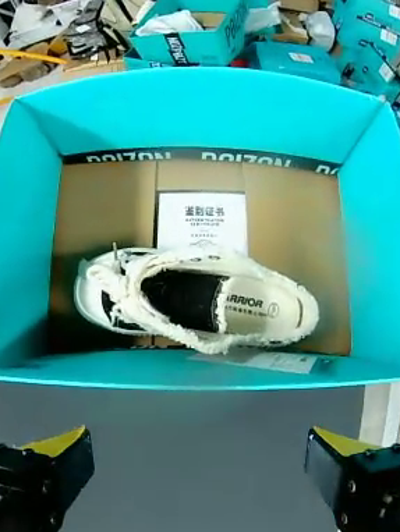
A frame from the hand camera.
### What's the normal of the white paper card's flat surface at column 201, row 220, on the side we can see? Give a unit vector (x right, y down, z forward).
[-0.01, -0.19, -0.98]

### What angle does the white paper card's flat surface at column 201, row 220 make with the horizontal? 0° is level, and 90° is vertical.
1 deg

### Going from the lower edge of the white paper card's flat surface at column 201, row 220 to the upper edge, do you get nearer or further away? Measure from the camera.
further away

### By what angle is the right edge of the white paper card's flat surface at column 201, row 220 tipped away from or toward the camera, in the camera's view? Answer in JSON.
{"direction": "toward", "degrees": 1}

